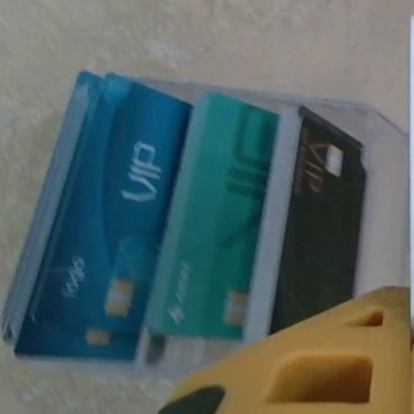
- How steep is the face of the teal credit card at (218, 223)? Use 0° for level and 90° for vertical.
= 50°.
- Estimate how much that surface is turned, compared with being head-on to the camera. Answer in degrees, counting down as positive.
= -4
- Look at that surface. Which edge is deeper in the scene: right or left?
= The right edge.
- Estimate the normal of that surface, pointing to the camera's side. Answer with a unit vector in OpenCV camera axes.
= (0.47, -0.08, -0.88)
